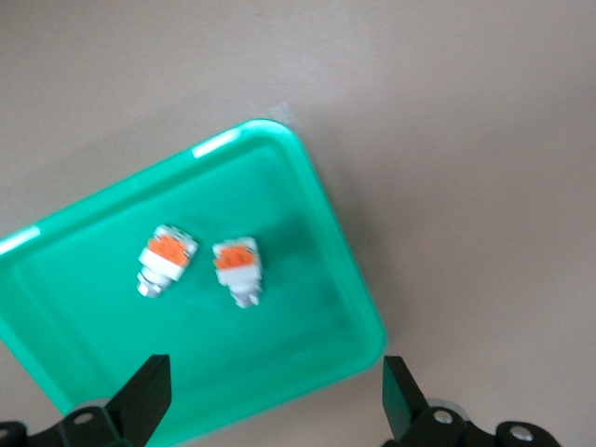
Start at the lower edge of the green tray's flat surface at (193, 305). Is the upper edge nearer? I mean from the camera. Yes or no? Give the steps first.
Normal (right, down, forward): [0.03, 0.27, -0.96]
Result: Yes
